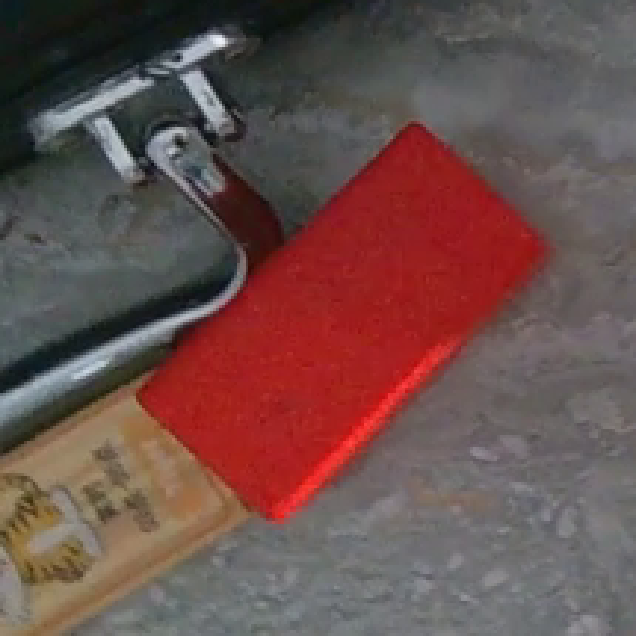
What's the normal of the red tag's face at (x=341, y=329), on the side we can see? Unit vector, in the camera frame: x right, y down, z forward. x=-0.23, y=0.04, z=-0.97
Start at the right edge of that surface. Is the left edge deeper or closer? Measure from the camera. Deeper
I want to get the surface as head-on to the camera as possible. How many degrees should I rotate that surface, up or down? Turn it 3 deg up
